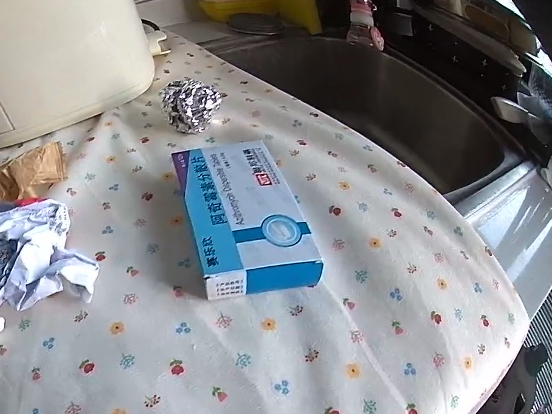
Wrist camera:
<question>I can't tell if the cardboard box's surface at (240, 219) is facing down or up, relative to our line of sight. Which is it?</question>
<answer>up</answer>
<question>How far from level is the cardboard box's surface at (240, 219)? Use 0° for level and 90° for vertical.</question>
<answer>1 degree</answer>
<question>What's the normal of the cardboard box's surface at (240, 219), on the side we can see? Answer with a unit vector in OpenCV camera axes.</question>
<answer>[0.09, -0.71, -0.70]</answer>
